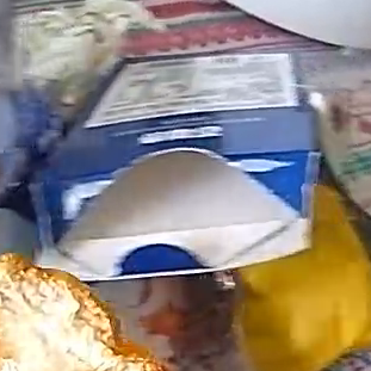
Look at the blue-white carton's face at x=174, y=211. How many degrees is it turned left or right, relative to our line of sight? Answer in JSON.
{"direction": "left", "degrees": 15}
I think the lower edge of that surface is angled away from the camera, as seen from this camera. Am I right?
No
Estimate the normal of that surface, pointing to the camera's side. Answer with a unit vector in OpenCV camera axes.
x=-0.21, y=-0.54, z=-0.81
